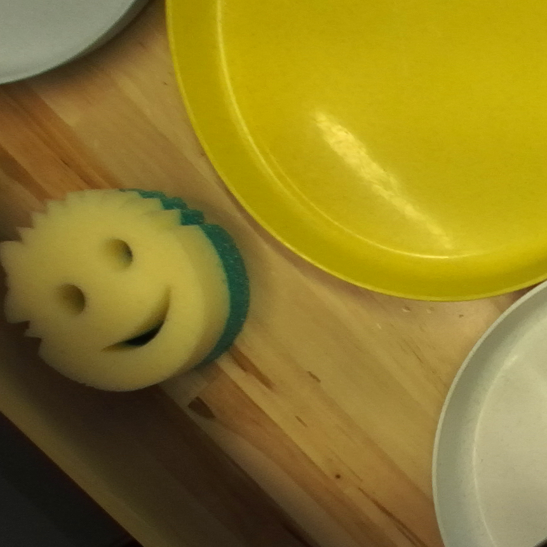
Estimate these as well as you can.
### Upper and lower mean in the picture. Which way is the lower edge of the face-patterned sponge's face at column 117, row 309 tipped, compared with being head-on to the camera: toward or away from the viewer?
Away.

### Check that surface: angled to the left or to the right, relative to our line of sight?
Left.

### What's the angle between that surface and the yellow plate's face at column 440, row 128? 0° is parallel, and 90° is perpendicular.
1 degree.

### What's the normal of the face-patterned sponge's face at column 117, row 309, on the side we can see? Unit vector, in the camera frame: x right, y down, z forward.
(-0.48, 0.10, -0.87)

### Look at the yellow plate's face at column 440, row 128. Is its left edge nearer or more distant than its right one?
More distant.

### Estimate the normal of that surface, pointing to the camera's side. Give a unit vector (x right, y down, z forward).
(-0.48, 0.08, -0.87)

